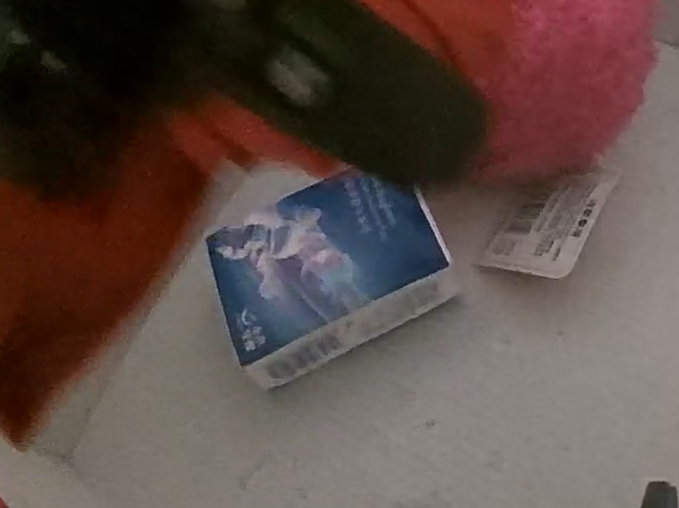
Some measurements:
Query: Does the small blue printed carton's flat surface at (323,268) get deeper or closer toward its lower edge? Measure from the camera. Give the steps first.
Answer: Normal (right, down, forward): [-0.21, -0.42, -0.88]
Result: Closer
